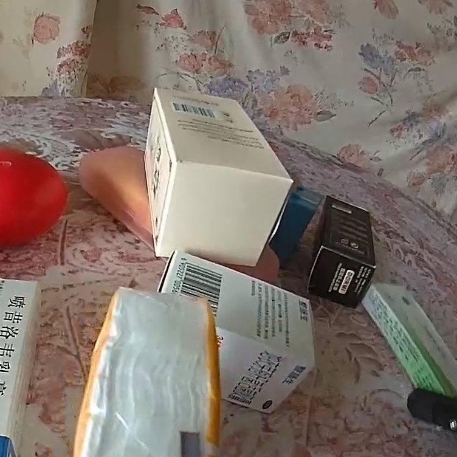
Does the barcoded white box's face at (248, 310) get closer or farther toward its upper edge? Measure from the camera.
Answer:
Farther.
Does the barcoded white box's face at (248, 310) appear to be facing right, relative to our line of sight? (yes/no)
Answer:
Yes.
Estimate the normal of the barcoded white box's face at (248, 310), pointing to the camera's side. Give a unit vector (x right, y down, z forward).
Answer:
x=0.35, y=-0.80, z=-0.48
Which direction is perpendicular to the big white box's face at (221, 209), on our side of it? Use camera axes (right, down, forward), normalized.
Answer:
x=0.19, y=0.61, z=-0.77
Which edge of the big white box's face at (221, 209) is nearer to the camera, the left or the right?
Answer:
Left.
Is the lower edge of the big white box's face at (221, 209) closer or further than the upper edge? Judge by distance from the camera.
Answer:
Further.
